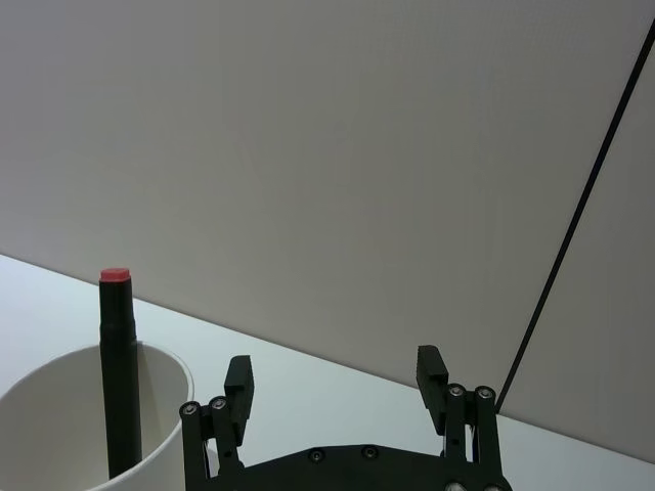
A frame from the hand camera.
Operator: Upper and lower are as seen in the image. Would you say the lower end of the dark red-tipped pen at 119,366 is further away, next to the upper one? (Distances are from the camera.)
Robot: Yes.
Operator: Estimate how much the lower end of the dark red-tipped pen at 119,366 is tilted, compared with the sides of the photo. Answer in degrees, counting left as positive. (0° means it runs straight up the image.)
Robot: -4
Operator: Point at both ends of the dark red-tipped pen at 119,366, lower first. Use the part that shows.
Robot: 126,474 and 113,268
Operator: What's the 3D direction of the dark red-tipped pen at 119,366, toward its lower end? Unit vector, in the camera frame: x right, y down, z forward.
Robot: [-0.02, 0.99, 0.15]
